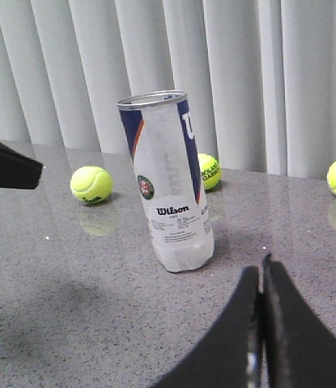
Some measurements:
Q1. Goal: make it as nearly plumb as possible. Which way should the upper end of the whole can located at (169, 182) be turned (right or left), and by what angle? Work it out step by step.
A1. Ends: upper (149, 93); lower (189, 270)
Axis, lower to upper (right, down, forward): (-0.20, -0.89, -0.40)
Up: (-0.15, -0.92, -0.36)
Result: turn it right by 4°

